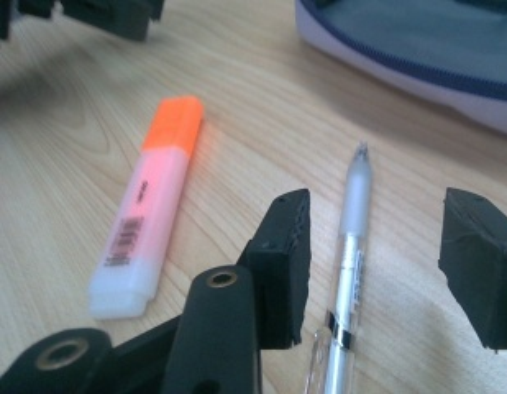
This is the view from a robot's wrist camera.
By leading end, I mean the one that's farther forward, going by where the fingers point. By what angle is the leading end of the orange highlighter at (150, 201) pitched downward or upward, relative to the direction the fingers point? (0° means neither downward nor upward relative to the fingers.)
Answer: 37° up
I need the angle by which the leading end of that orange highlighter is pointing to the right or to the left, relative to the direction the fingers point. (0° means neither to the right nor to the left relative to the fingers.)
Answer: 4° left
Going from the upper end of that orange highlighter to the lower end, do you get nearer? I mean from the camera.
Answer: yes
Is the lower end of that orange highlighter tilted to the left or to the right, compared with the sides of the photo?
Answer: left
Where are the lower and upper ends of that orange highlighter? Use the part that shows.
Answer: (114, 319) and (184, 93)
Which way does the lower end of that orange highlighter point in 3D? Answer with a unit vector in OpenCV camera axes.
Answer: [-0.09, 0.82, -0.57]
